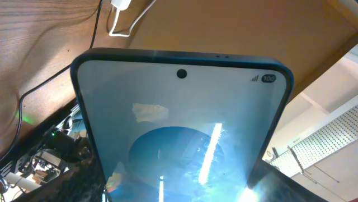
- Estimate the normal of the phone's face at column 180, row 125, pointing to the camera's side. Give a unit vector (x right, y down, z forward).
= (-0.03, 0.46, -0.89)
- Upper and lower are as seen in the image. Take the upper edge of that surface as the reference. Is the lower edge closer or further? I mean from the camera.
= further
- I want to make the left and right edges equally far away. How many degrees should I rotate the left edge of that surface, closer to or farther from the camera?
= turn it 1 degree closer to the camera
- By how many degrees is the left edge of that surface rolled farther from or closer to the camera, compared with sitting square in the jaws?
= 1 degree farther
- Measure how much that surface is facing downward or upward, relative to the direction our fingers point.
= 1 degree down
